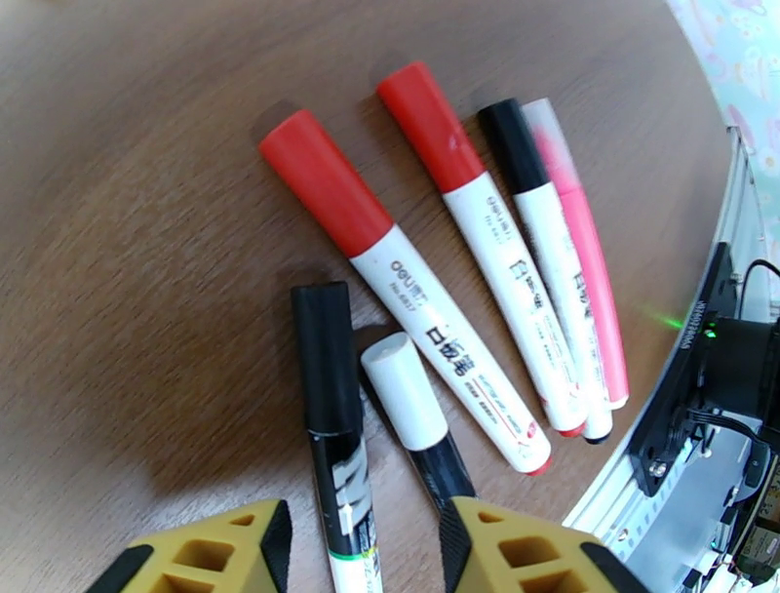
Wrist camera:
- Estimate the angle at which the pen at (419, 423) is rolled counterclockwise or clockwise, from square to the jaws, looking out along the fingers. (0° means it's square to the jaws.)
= Counterclockwise by 24°
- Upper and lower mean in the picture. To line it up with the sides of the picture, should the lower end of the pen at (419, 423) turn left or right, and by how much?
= Turn it left by 24°
